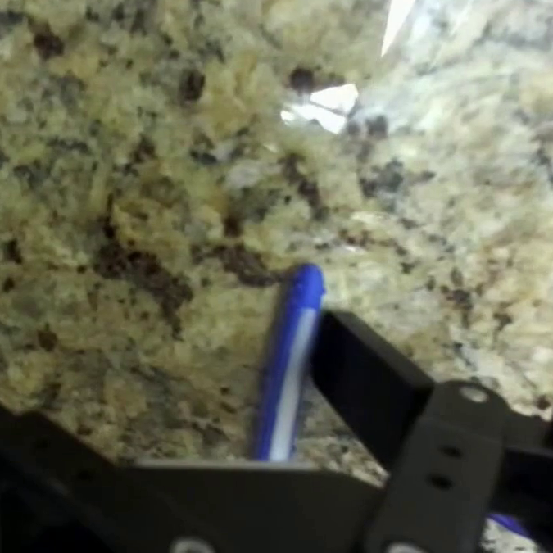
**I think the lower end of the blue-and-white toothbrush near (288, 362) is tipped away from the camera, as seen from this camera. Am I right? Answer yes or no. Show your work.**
Ends: lower (267, 463); upper (308, 264)
Axis, upper to lower (right, down, forward): [-0.18, 0.95, 0.25]
Result: yes

